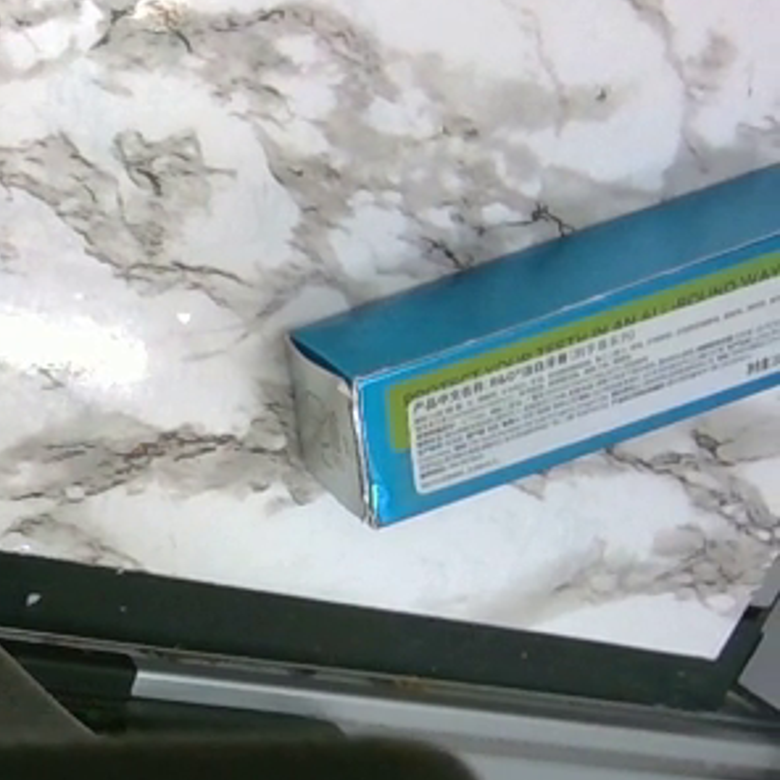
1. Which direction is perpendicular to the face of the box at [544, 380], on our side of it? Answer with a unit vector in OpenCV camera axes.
(0.52, 0.32, -0.79)
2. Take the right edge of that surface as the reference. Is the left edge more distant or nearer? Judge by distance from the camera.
nearer
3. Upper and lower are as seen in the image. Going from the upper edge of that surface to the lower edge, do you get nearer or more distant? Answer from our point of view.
more distant
